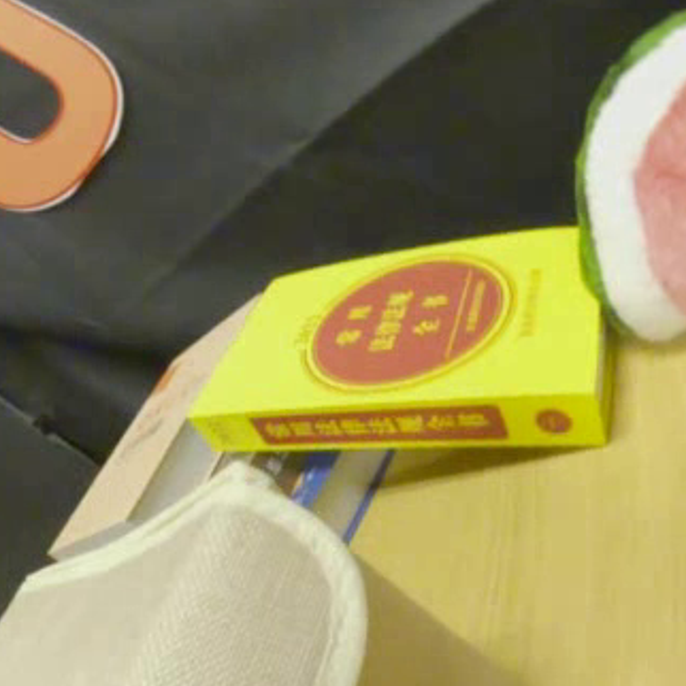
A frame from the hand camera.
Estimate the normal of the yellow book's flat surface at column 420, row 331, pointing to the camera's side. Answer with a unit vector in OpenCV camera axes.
x=-0.43, y=-0.72, z=-0.54
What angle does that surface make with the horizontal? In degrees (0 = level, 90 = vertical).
18°.
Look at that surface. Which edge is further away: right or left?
Left.
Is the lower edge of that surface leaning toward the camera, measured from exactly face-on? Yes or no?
Yes.
